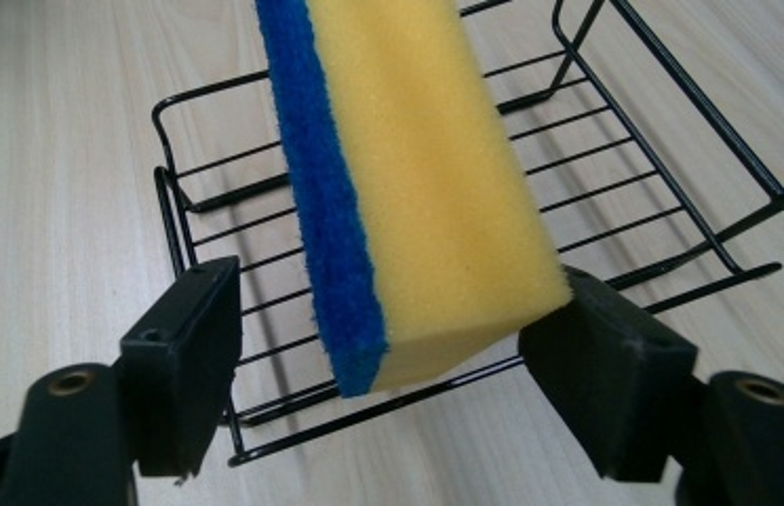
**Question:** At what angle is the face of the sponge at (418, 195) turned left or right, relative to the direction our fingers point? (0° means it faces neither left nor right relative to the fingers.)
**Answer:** Left by 4 degrees

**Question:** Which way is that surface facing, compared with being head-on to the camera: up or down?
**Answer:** Up

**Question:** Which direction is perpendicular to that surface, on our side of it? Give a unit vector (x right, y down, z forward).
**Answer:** x=0.07, y=-0.34, z=-0.94

